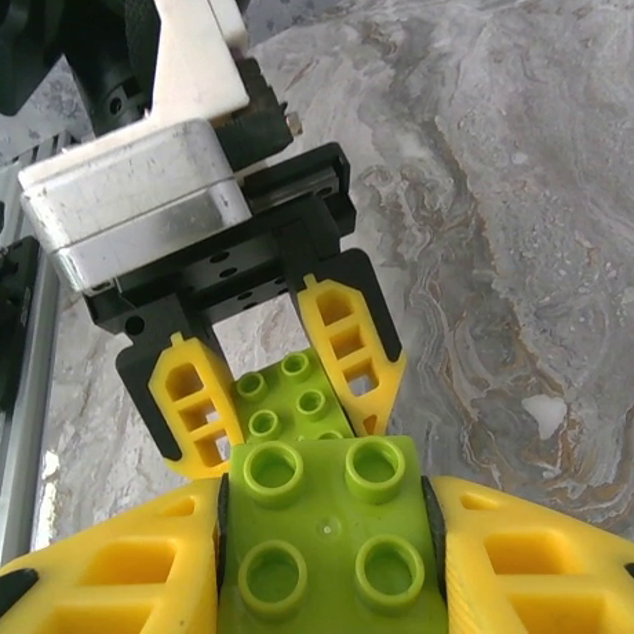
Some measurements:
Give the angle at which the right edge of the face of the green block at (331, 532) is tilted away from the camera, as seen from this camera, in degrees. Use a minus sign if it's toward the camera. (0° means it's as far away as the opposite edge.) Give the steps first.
Normal (right, down, forward): (-0.07, -0.68, -0.73)
Result: -3

